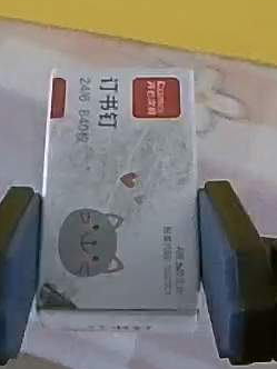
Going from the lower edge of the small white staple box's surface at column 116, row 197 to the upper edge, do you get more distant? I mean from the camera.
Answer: Yes.
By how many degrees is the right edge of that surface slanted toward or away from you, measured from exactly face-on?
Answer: 3° toward.
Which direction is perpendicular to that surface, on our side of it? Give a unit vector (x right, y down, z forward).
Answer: x=-0.02, y=-0.51, z=-0.86
